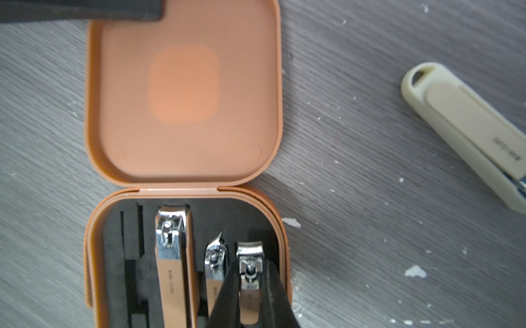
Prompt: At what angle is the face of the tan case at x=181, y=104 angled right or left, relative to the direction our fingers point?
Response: Left by 4°.

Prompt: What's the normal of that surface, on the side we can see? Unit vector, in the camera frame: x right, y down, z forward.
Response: x=-0.03, y=0.05, z=-1.00

